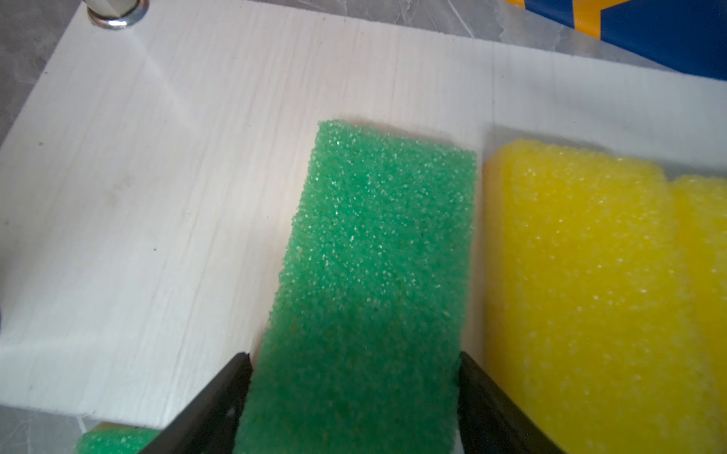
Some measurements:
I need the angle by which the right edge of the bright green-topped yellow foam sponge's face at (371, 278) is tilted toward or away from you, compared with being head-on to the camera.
Away by 7 degrees.
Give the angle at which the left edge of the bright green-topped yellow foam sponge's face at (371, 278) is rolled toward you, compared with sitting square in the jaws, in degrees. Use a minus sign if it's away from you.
3
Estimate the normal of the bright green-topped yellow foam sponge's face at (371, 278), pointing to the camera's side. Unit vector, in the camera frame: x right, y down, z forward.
(0.09, -0.27, -0.96)
